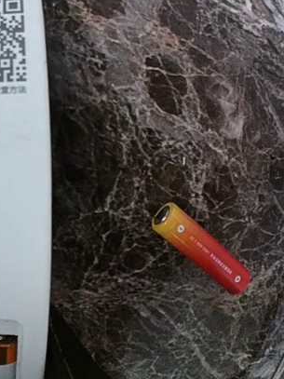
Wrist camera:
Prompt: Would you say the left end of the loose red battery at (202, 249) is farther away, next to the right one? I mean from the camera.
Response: Nope

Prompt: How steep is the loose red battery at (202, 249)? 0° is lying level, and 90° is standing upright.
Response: 0°

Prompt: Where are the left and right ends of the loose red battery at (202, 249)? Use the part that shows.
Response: (157, 212) and (247, 288)

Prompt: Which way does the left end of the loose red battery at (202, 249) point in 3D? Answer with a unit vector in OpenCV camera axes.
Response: x=-0.76, y=-0.57, z=-0.31

